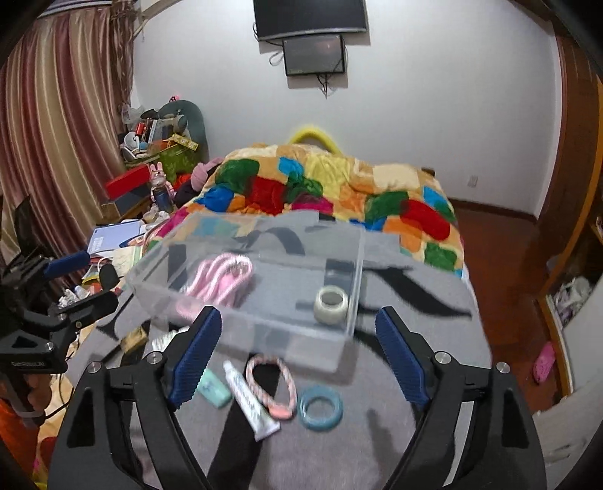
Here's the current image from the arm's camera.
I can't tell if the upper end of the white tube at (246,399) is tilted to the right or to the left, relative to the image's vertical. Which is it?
left

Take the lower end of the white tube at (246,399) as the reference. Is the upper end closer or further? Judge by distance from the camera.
further

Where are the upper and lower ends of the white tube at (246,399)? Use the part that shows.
(224,361) and (269,435)

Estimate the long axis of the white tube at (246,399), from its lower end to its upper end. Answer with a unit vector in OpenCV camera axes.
(-0.57, -0.50, 0.66)

